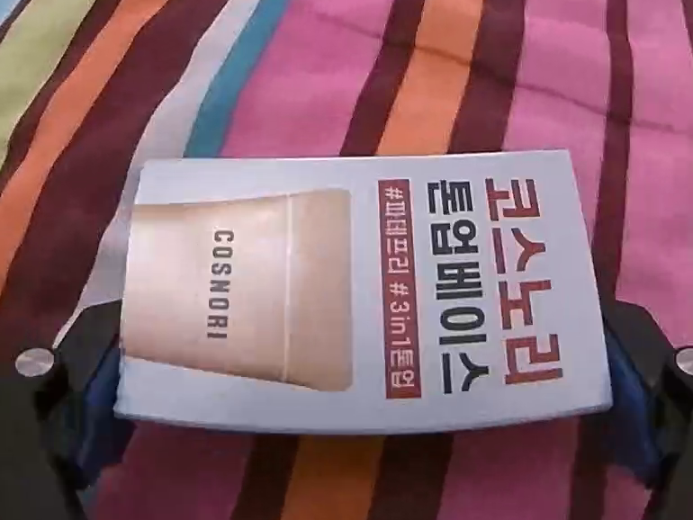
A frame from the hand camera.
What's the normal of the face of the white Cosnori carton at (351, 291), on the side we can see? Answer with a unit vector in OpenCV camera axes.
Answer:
x=-0.04, y=-0.30, z=-0.95
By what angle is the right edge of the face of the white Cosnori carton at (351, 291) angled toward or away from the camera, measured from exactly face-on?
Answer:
toward by 2 deg
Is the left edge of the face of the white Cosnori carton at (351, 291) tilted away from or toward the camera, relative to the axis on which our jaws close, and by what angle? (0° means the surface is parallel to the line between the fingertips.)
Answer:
away by 1 deg
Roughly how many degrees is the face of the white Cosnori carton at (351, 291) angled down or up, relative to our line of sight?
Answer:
up by 14 deg
